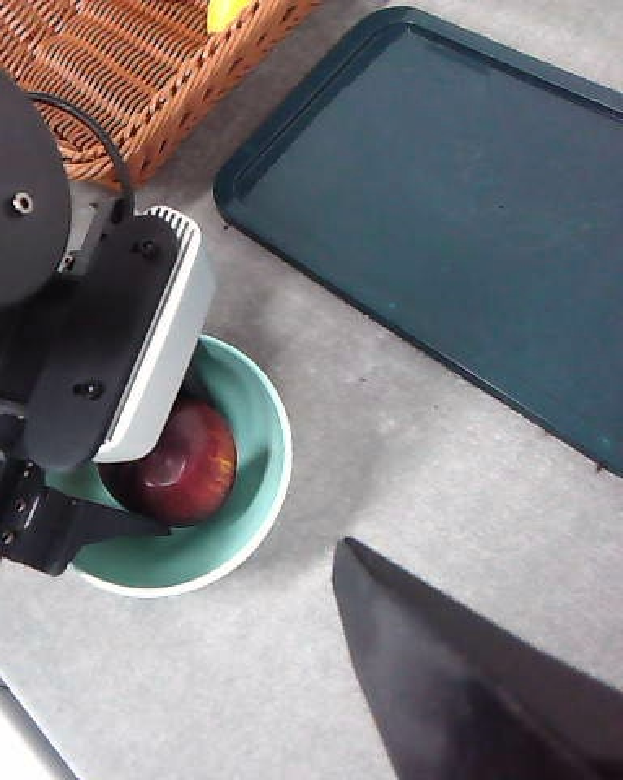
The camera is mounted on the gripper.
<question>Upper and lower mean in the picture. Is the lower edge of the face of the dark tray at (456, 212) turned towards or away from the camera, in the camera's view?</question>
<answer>Towards.</answer>
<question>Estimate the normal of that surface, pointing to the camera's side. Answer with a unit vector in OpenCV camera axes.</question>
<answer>[-0.08, -0.37, -0.93]</answer>
